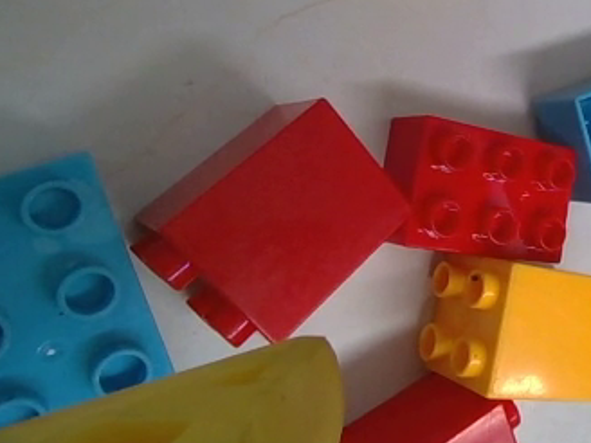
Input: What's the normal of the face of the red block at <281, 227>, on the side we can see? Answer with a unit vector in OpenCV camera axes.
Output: (0.31, 0.08, -0.95)
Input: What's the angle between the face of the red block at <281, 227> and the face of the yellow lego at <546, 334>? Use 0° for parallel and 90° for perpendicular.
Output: 0°
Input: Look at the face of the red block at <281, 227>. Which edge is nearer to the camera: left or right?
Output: left
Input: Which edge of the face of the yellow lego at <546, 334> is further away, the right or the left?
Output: right
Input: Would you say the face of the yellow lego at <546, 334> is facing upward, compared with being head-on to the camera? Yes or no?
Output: no
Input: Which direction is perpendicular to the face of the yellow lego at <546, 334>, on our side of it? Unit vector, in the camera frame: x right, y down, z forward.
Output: (0.31, 0.08, -0.95)
